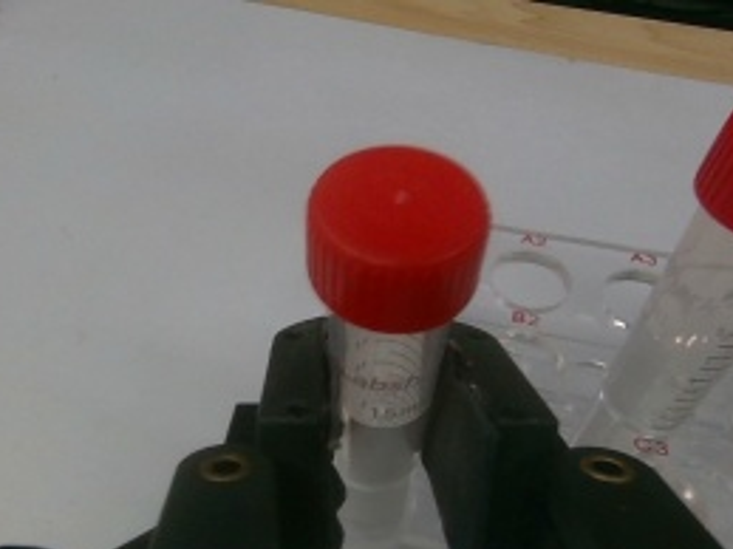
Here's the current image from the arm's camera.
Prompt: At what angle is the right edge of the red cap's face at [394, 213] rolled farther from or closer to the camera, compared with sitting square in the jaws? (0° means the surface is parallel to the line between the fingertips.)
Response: Closer to the camera by 5°

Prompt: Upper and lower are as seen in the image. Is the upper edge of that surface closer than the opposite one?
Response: No

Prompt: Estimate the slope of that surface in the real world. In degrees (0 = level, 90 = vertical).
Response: 9°

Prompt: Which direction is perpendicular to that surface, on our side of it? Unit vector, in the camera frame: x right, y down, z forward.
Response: x=-0.01, y=-0.55, z=-0.83

